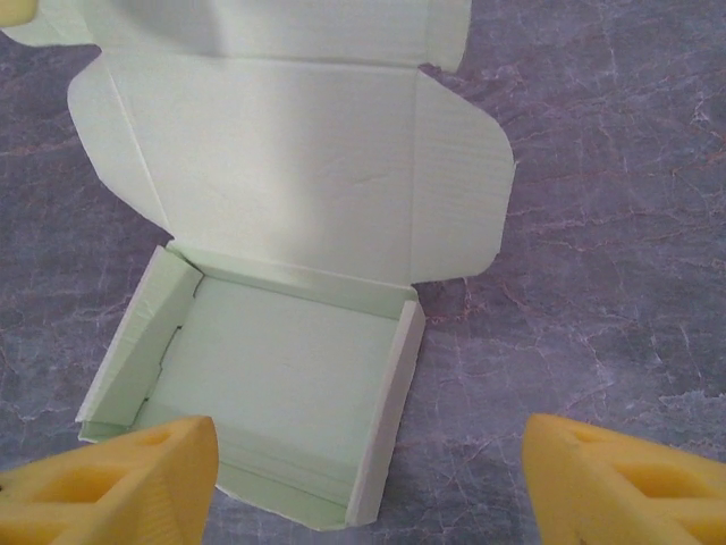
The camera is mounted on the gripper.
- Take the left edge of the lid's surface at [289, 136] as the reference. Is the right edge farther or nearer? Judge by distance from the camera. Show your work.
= Normal (right, down, forward): (-0.34, 0.64, -0.69)
Result: Nearer
